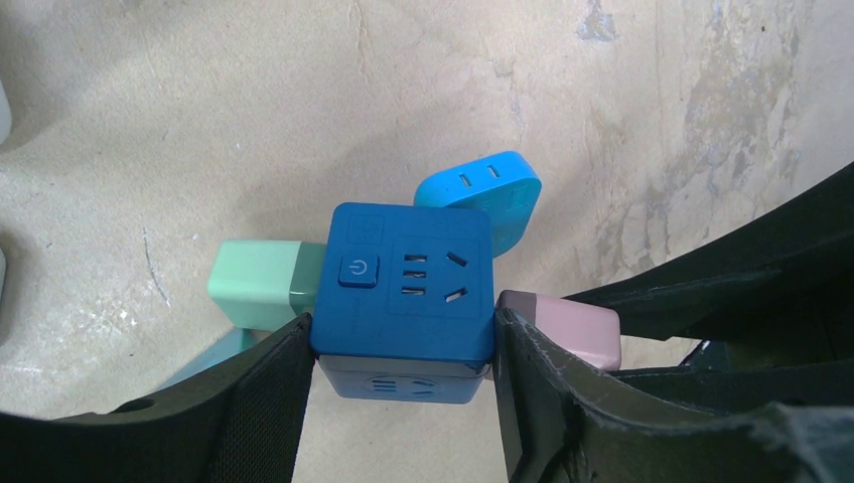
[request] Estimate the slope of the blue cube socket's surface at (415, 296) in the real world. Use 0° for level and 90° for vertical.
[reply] 40°
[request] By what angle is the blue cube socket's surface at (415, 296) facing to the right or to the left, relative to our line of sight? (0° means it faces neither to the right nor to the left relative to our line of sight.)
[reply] 2° right
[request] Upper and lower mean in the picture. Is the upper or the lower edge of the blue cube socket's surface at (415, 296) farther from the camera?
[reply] upper
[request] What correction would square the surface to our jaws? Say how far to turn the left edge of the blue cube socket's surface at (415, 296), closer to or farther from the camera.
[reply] turn it 3° farther from the camera
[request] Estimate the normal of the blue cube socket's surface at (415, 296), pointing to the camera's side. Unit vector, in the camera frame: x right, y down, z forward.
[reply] (0.06, -0.50, -0.86)
